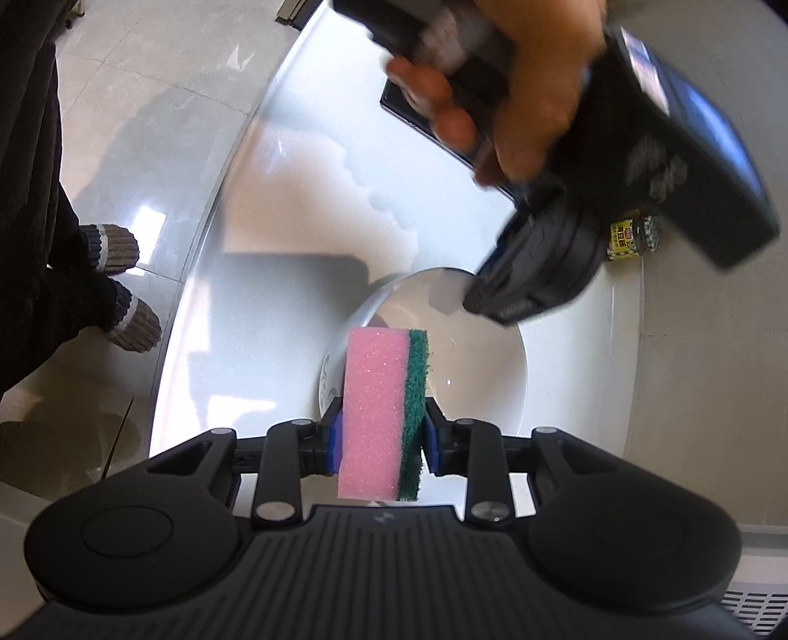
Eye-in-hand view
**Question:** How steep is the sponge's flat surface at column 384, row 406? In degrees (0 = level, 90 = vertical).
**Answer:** 37 degrees.

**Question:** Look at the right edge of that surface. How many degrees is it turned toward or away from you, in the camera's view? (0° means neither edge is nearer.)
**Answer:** 2 degrees toward.

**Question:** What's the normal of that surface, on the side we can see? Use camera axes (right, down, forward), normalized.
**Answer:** x=-0.01, y=-0.23, z=-0.97

